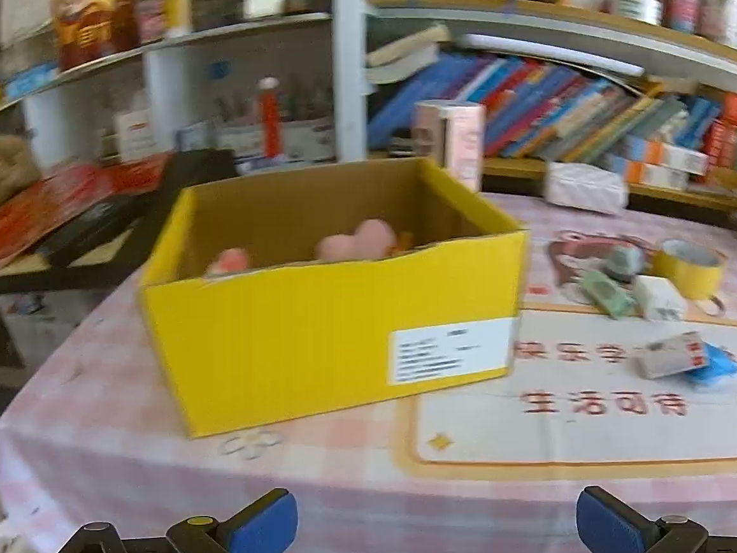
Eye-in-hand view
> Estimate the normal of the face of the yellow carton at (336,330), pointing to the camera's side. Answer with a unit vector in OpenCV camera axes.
(0.22, 0.44, -0.87)
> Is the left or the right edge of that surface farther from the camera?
Right.
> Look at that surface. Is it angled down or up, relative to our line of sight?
Down.
